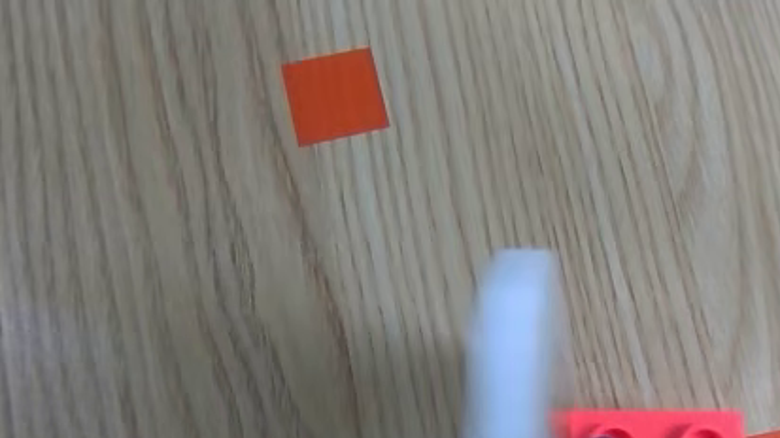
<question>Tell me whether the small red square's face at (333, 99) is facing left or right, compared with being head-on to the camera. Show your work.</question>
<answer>Normal (right, down, forward): x=-0.14, y=-0.44, z=-0.88
Result: left</answer>
